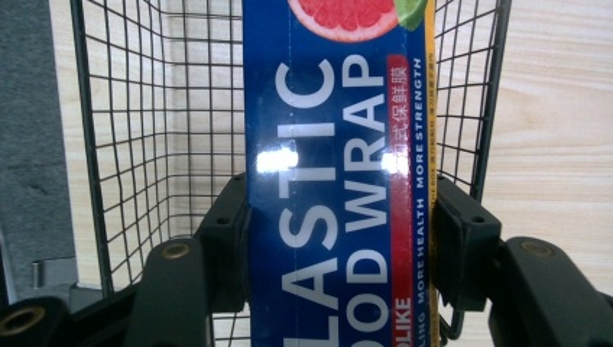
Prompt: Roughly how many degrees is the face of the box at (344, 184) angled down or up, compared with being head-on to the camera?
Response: Down by 5°

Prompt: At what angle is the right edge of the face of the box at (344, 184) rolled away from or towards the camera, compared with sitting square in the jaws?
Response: Towards the camera by 2°

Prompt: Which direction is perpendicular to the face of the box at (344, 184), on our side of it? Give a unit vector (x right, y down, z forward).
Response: x=-0.04, y=0.05, z=-1.00

